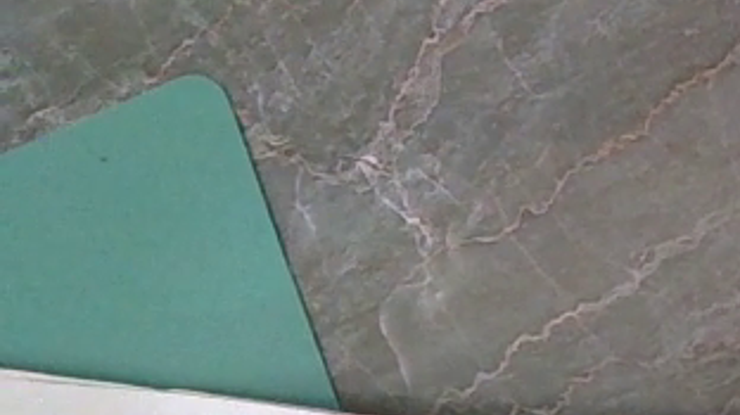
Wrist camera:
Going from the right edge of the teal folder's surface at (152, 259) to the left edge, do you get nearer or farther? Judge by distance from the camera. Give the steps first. Normal (right, down, forward): x=-0.56, y=-0.02, z=-0.83
Result: farther
